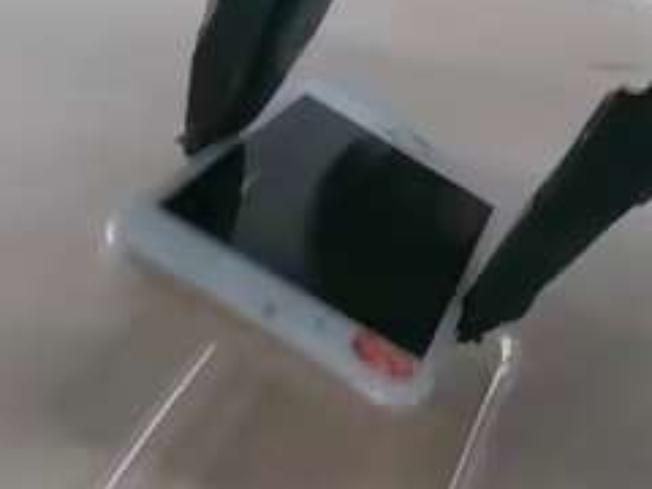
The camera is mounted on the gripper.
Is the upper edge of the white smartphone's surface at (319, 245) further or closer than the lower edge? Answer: Further.
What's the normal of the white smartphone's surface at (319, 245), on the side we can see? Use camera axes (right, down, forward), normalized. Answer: (0.35, -0.81, -0.48)
